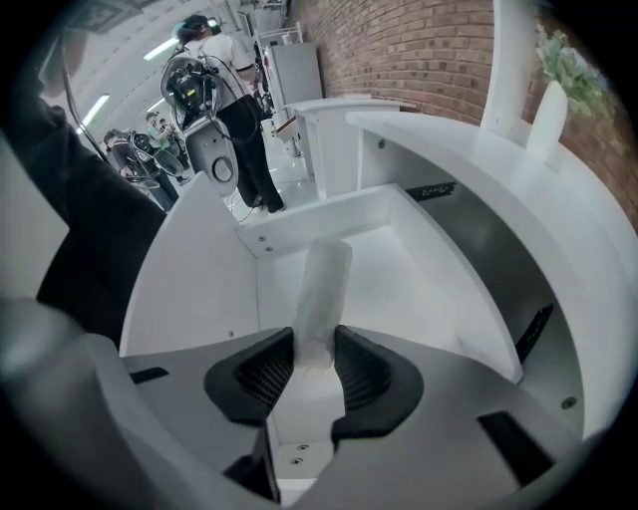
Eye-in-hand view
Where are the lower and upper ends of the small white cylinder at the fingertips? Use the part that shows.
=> x=308, y=371 and x=331, y=238
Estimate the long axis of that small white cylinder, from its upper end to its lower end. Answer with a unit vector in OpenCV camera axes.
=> [-0.16, 0.98, -0.09]
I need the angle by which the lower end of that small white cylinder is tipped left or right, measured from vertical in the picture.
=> Left by 10 deg.
